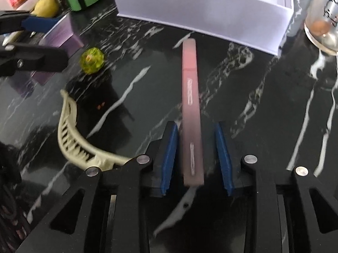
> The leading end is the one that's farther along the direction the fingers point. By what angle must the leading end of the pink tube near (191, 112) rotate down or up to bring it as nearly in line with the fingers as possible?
Turn it 39 deg down
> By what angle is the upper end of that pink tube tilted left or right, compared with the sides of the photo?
1 deg left
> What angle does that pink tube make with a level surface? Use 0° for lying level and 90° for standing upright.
1 deg
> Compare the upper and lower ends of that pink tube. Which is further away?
The upper end
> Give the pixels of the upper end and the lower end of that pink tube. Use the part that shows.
(189, 38) and (193, 186)
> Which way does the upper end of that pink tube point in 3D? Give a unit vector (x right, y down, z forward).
(0.04, -0.94, 0.35)
